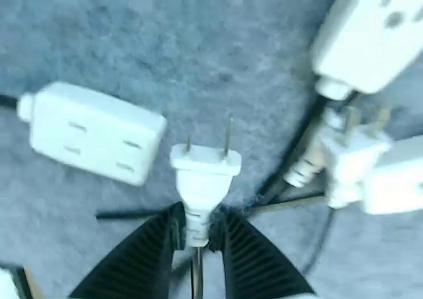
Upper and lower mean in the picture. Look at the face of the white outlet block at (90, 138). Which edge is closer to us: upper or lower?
Upper.

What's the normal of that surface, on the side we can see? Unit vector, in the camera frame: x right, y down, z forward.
x=-0.02, y=0.48, z=-0.88

